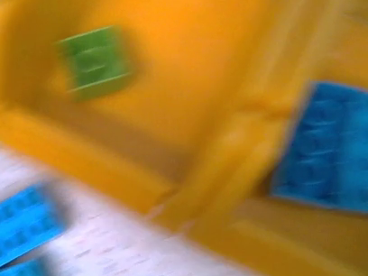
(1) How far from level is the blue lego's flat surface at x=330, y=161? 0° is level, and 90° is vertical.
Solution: 1 deg
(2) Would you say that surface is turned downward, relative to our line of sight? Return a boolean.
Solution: False
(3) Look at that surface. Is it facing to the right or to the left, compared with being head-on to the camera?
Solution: Right
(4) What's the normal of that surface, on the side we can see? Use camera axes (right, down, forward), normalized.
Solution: [0.14, -0.24, -0.96]
